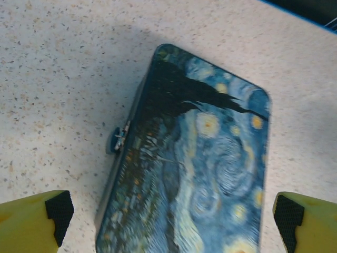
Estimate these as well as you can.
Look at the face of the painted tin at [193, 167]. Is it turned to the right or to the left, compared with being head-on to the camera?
Right.

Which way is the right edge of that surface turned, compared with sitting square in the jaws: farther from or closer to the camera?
Farther.

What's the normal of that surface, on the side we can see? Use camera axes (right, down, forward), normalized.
x=0.35, y=-0.22, z=-0.91

